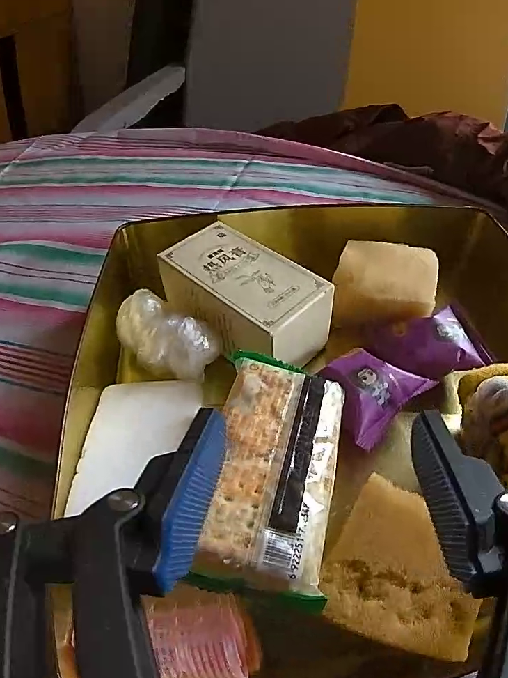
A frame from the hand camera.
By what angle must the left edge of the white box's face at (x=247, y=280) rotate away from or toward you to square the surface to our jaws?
Turn it 3° away from me.
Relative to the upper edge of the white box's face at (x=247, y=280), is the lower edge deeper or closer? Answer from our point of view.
Closer.
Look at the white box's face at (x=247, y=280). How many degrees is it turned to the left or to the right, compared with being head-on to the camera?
3° left.
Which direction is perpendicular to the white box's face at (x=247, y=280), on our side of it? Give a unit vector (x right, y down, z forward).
x=-0.03, y=-0.68, z=-0.73
